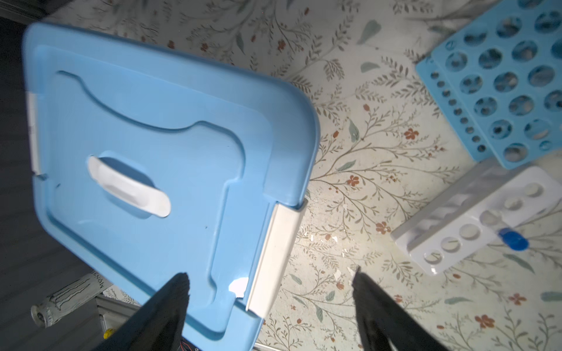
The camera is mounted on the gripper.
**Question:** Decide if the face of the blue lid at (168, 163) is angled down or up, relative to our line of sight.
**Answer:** Down.

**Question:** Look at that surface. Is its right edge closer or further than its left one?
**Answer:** Closer.

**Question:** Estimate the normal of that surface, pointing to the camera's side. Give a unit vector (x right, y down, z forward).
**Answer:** [-0.31, 0.20, -0.93]

